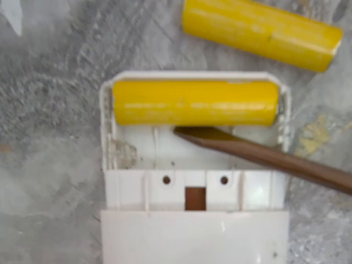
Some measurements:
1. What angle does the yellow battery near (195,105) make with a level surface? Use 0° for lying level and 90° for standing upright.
1°.
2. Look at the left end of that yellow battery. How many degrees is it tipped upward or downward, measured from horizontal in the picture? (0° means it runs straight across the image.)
1° down.
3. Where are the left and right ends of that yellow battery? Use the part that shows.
(113,106) and (278,104)
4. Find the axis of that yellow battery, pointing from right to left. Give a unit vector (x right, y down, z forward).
[-1.00, 0.02, 0.05]
